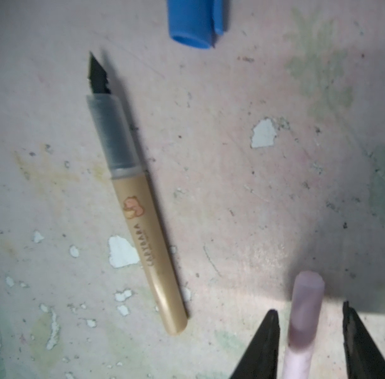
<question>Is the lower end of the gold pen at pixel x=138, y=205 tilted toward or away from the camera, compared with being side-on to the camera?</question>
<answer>Away.</answer>
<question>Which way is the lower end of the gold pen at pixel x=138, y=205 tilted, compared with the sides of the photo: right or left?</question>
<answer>Right.</answer>
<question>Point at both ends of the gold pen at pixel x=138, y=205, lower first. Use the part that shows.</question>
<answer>x=180, y=332 and x=86, y=53</answer>
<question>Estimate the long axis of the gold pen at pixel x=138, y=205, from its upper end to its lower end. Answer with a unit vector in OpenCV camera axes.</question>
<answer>(0.22, 0.96, 0.16)</answer>
